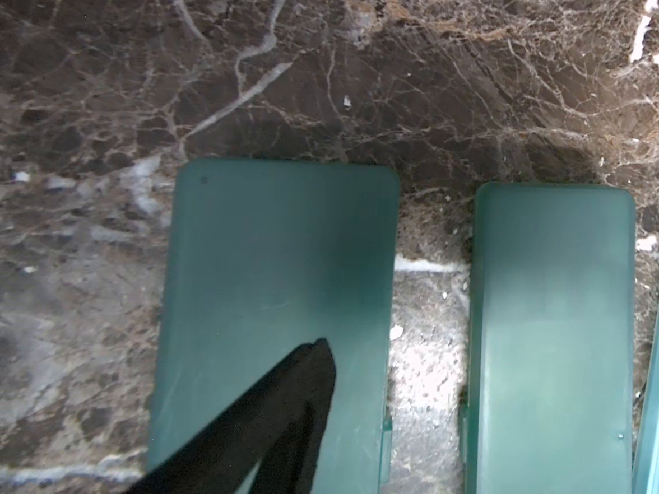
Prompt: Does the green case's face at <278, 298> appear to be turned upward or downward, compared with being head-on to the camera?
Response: down

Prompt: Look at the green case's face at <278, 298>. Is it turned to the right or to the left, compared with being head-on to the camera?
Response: left

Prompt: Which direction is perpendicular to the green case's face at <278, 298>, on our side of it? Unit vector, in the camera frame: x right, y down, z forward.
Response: [-0.19, 0.15, -0.97]

